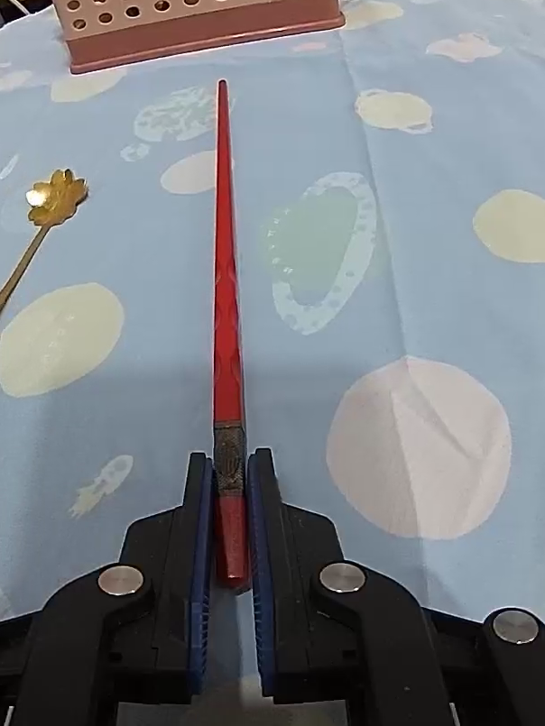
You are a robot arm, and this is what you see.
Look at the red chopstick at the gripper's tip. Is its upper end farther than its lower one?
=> Yep.
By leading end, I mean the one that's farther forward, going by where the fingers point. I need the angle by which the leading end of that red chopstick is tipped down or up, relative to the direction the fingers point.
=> Up by 33 degrees.
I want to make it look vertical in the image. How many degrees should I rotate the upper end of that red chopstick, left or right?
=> Turn it right by 1 degree.
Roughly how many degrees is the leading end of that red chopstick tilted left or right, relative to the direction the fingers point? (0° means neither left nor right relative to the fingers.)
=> Left by 2 degrees.
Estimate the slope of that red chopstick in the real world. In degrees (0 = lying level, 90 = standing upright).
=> 2 degrees.
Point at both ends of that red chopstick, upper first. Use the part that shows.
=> (221,80) and (233,588)
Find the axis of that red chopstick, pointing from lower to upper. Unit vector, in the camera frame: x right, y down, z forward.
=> (-0.07, -0.78, 0.62)
